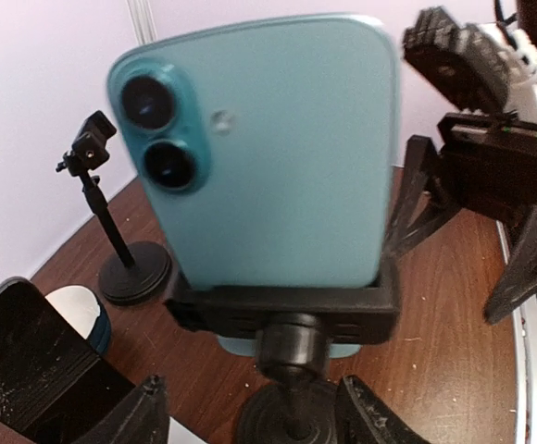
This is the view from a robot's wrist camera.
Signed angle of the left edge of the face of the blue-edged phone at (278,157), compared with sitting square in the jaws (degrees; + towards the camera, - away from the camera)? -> -7
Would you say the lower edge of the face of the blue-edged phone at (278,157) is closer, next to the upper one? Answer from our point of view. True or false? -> false
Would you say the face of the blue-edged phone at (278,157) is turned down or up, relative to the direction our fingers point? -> down
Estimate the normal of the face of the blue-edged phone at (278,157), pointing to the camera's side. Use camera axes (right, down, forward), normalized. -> (-0.08, 0.58, -0.81)
